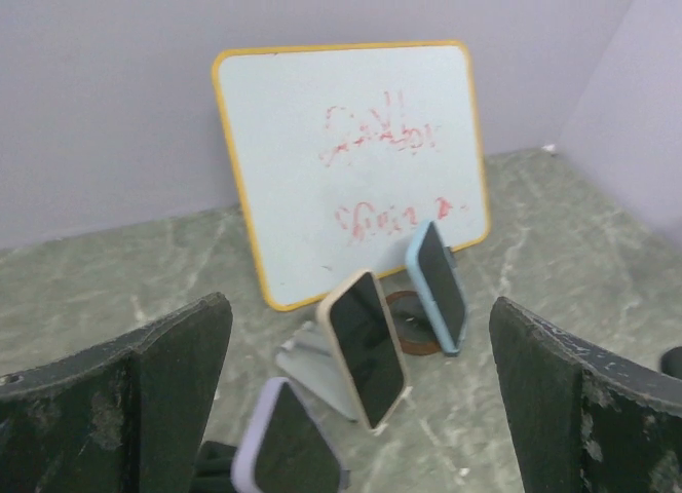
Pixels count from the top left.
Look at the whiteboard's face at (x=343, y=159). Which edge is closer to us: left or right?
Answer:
the left edge
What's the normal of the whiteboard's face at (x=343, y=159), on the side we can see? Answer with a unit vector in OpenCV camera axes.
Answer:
(0.47, 0.11, -0.87)
